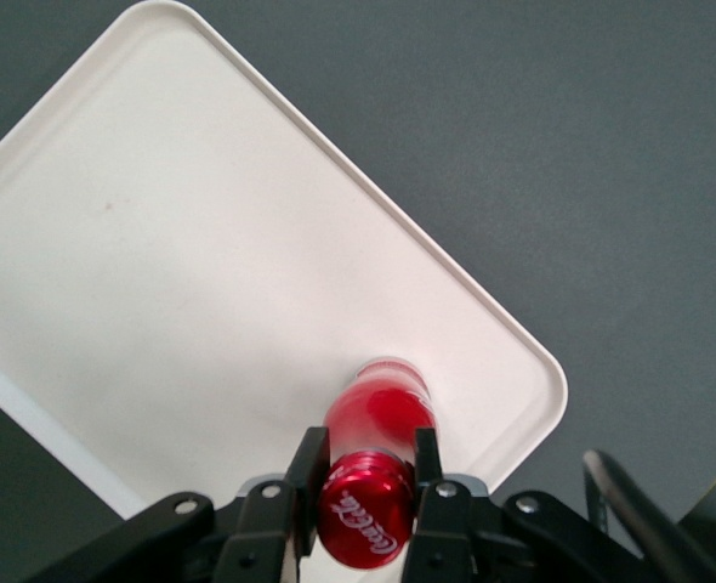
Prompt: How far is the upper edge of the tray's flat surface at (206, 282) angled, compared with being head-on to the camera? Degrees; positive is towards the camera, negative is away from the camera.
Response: 0

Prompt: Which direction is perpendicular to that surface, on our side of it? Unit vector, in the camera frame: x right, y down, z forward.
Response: (-0.03, 0.02, -1.00)

